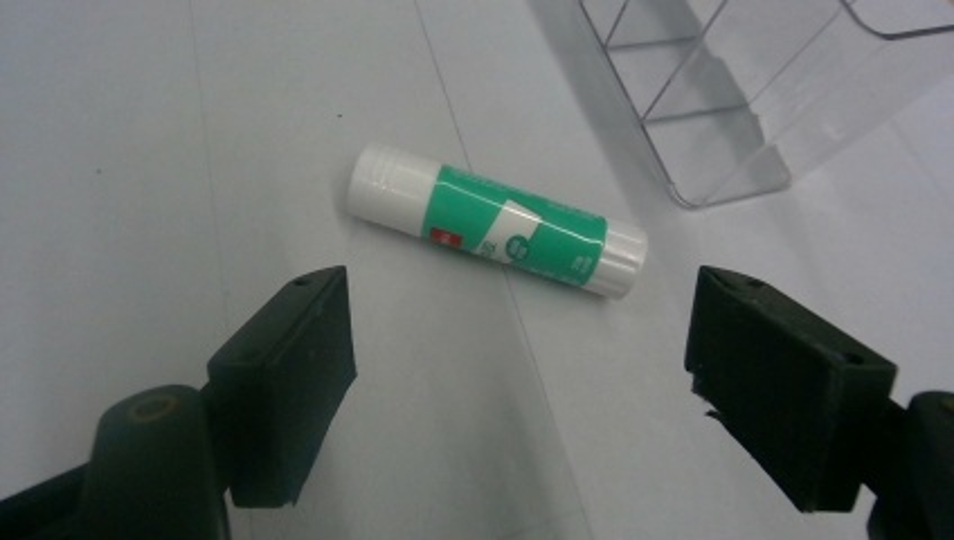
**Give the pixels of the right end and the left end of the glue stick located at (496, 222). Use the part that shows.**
(640, 268) and (352, 176)

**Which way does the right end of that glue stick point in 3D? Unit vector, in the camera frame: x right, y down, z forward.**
x=0.95, y=0.30, z=0.02

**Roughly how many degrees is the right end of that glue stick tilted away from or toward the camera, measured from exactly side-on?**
away by 2 degrees

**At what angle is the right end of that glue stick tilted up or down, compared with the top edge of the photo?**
down by 18 degrees

